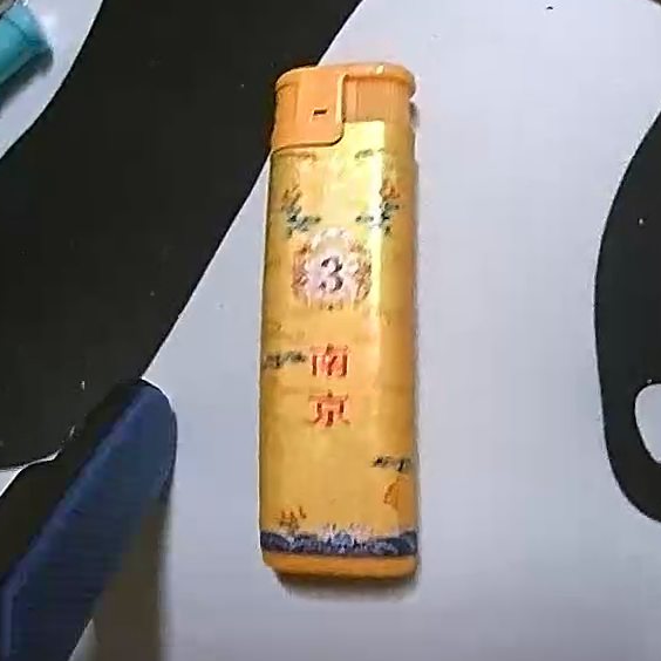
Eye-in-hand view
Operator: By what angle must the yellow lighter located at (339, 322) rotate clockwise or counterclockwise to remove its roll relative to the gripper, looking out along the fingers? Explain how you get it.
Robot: Ends: upper (340, 62); lower (350, 579)
Axis, lower to upper (right, down, forward): x=-0.01, y=-0.99, z=0.13
Fingers: x=0.20, y=-0.45, z=0.87
Result: turn it clockwise by 4 deg
